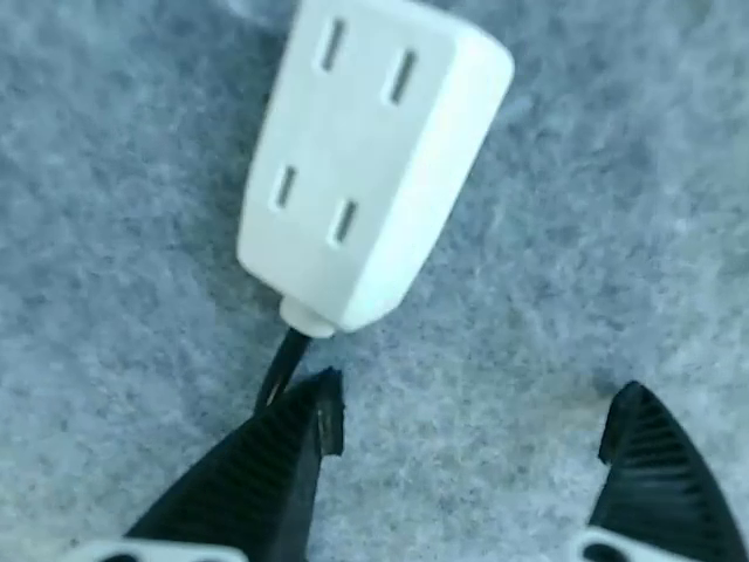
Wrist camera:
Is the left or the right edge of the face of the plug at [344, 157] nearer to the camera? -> right
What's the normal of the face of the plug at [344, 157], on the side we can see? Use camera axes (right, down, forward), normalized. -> x=-0.39, y=0.23, z=-0.89
